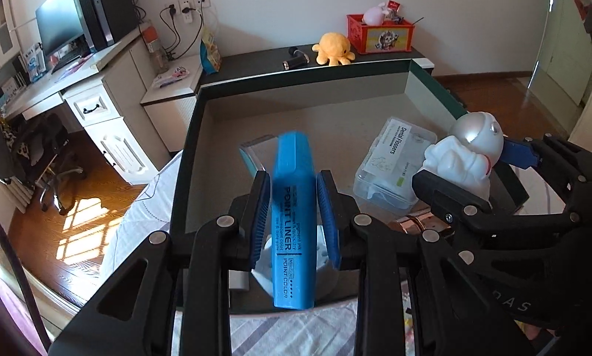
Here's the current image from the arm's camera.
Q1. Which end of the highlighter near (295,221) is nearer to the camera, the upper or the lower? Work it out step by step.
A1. Ends: lower (295,309); upper (294,131)
Axis, upper to lower (right, down, forward): x=0.01, y=0.94, z=-0.35
Result: Lower

